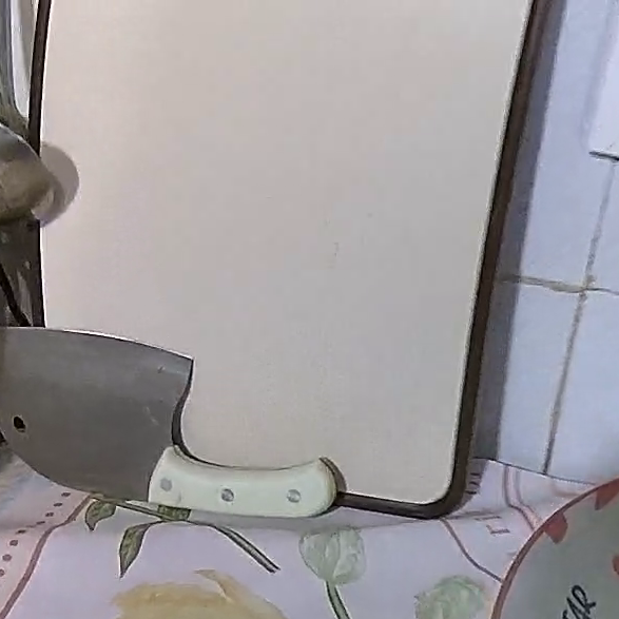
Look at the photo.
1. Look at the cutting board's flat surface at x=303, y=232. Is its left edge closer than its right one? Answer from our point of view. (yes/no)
No
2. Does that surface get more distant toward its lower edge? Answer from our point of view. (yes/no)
Yes
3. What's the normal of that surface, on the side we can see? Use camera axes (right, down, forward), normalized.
(-0.36, 0.27, -0.89)
